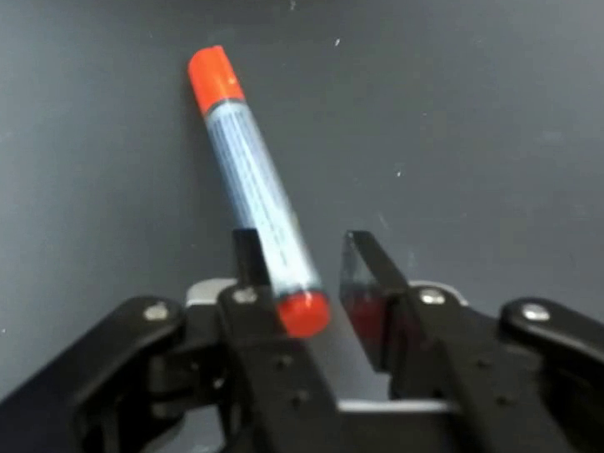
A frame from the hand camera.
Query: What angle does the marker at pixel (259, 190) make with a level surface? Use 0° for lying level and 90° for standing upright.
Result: 24°
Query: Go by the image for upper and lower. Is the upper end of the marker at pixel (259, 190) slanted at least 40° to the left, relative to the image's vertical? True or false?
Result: False
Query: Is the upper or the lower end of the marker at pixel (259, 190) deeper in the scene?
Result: The upper end
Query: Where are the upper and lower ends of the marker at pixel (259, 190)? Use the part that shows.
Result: (203, 48) and (314, 334)
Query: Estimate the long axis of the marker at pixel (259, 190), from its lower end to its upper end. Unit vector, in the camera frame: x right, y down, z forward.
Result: (-0.31, -0.74, 0.59)
